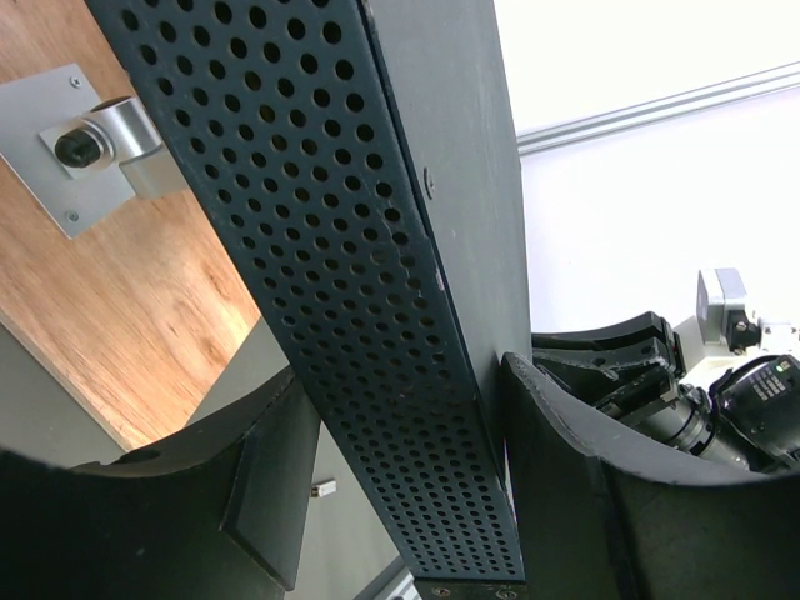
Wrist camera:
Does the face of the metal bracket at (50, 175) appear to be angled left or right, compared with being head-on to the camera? right
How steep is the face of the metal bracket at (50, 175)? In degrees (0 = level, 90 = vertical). 3 deg
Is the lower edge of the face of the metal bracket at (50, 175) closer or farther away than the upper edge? closer
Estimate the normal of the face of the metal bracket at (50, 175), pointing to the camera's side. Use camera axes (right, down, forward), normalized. [0.92, -0.18, -0.36]
